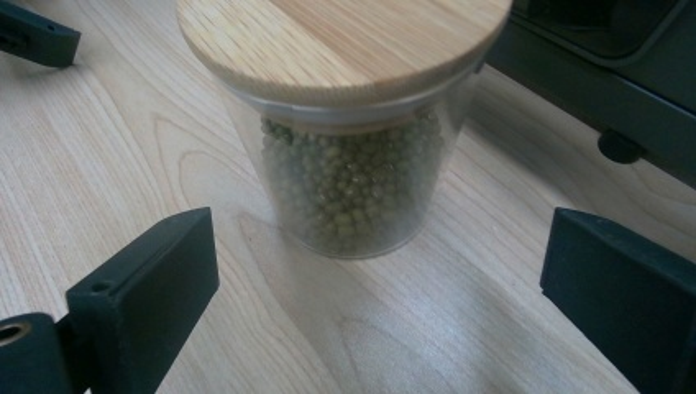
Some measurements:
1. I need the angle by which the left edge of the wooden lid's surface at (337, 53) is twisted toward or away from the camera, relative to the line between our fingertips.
away by 2°
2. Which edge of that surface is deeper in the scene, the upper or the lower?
upper
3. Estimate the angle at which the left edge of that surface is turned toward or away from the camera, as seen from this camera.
away by 5°
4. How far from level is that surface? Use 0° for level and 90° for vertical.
5°
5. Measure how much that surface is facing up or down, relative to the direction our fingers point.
up by 44°
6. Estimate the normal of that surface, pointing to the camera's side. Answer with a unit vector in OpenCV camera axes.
x=-0.03, y=-0.44, z=-0.90
